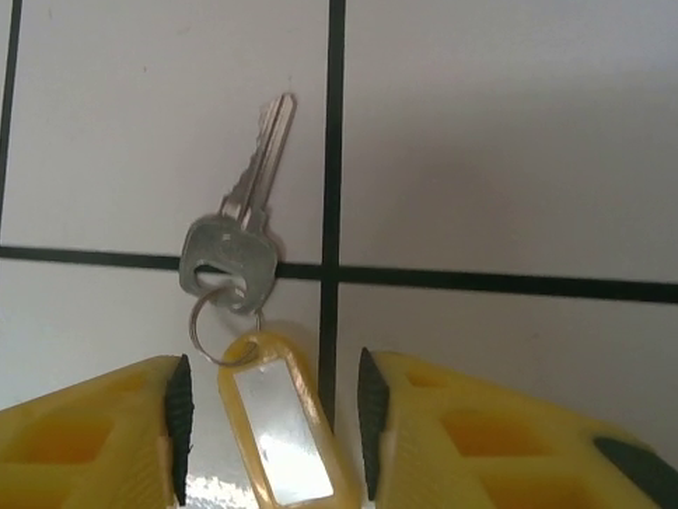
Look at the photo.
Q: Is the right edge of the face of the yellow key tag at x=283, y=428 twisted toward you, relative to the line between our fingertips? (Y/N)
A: Y
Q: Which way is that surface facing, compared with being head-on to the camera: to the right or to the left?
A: Left
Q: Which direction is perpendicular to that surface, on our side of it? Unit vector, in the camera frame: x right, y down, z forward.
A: [-0.21, 0.01, -0.98]
